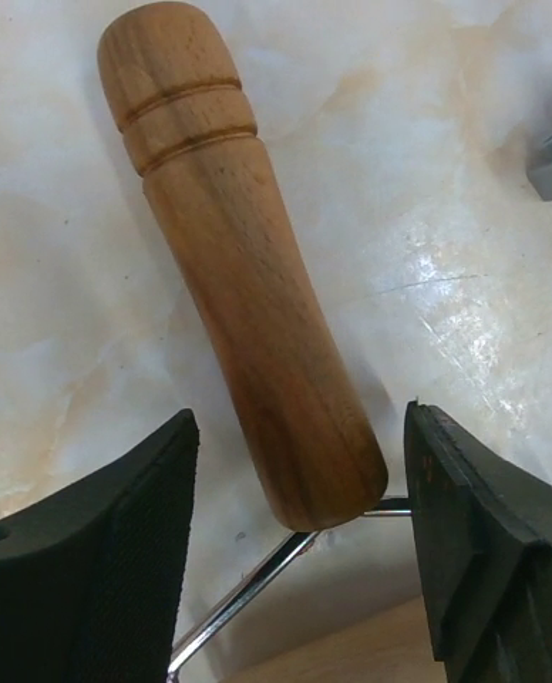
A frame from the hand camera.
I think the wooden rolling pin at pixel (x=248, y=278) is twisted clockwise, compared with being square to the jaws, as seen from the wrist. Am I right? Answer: No
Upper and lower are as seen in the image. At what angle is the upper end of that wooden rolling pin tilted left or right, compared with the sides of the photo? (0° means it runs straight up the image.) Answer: 21 degrees left
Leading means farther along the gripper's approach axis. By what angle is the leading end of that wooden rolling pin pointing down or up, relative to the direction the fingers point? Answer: 46 degrees up
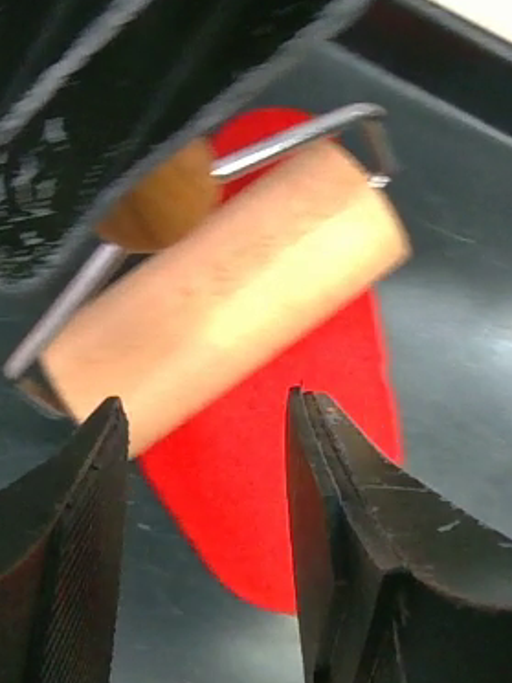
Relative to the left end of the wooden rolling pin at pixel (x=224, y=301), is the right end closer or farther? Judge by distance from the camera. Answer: Farther
